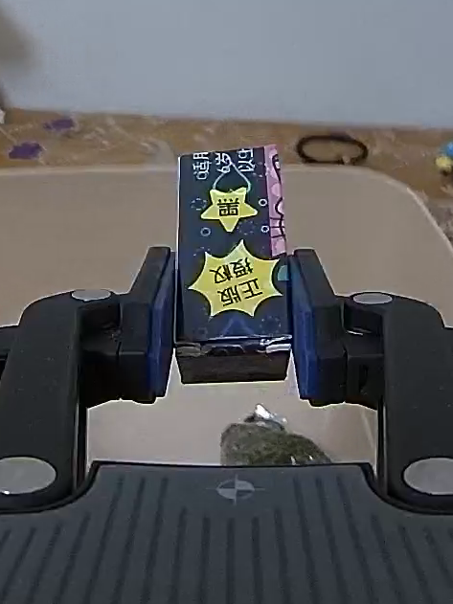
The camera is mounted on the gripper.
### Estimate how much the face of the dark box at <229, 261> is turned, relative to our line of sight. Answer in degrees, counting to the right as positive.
-7

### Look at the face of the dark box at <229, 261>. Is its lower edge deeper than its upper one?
no

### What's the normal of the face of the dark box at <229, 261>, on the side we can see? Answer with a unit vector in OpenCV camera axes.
(-0.10, -0.49, -0.87)

